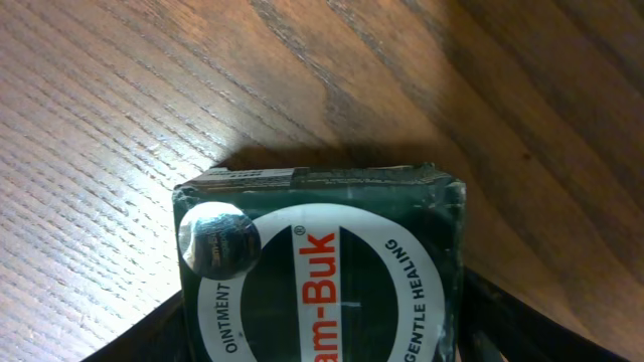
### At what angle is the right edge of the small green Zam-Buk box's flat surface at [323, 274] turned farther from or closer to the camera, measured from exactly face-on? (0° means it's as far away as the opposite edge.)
0°

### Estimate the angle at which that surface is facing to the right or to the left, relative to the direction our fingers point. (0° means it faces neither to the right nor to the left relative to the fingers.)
0°

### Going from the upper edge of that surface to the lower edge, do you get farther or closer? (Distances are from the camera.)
farther

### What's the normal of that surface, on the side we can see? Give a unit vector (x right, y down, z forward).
[0.00, 0.21, -0.98]

